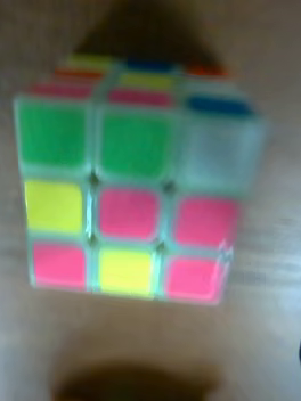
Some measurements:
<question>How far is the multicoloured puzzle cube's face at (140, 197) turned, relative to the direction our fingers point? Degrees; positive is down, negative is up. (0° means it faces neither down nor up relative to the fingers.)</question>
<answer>3</answer>
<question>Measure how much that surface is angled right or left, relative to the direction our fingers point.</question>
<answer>left by 4°</answer>
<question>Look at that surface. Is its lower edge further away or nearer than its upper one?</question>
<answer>further away</answer>
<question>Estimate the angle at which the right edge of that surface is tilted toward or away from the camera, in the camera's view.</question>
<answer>toward by 3°</answer>
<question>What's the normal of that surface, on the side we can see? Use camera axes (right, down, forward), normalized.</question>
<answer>[-0.02, 0.47, -0.88]</answer>
